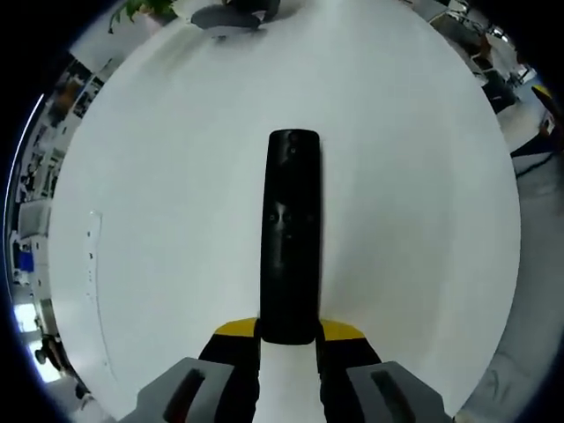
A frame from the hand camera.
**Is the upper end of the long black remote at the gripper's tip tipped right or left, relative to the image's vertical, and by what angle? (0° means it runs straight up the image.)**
2 deg right.

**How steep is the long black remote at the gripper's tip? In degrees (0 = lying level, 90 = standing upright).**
1 deg.

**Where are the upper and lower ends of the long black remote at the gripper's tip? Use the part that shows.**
column 295, row 130 and column 288, row 344

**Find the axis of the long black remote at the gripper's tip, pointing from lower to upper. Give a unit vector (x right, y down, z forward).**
x=0.04, y=-0.99, z=0.16

